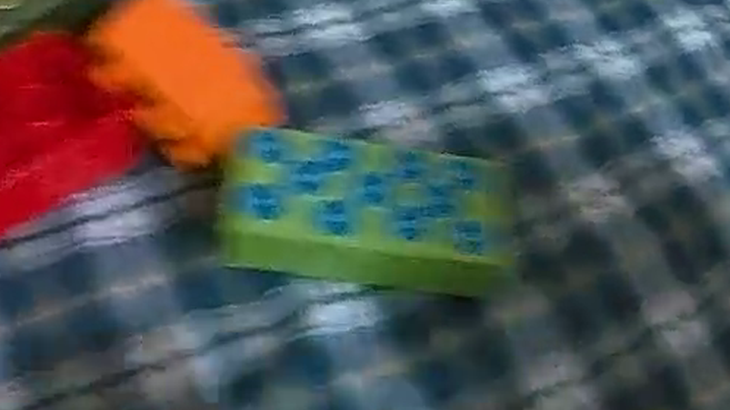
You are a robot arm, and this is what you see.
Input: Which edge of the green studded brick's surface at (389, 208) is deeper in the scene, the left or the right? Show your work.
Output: Normal (right, down, forward): [0.21, -0.57, -0.80]
Result: Right.
